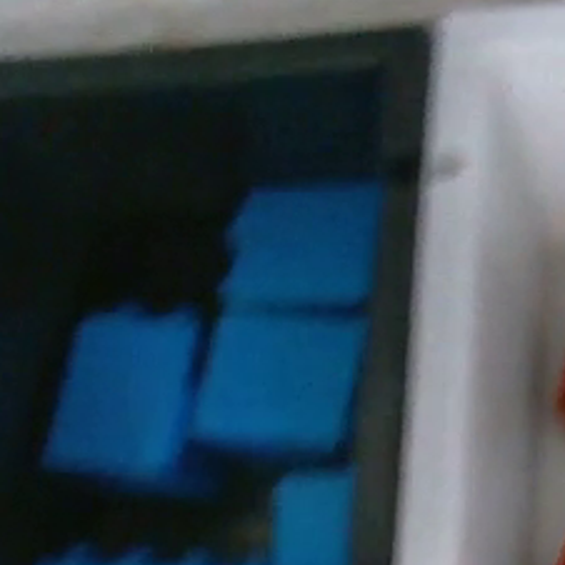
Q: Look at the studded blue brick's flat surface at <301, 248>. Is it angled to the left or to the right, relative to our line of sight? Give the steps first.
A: Normal (right, down, forward): (-0.42, -0.39, -0.82)
Result: Left.
